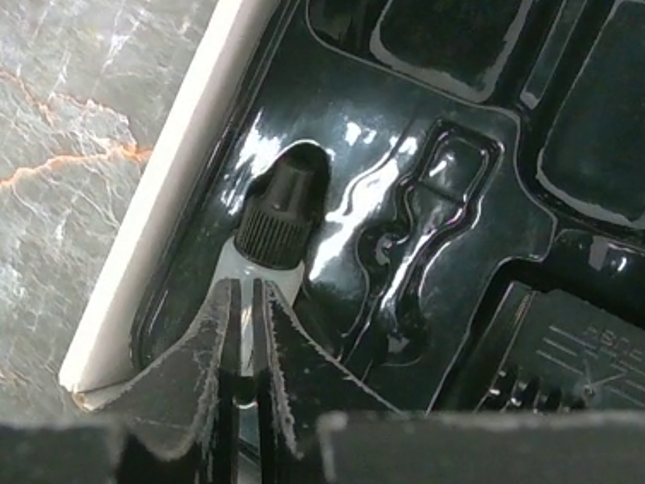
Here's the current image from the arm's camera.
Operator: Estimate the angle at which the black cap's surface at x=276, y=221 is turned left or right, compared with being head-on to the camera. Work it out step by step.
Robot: Normal (right, down, forward): x=-0.26, y=0.02, z=-0.97
Result: 19 degrees left
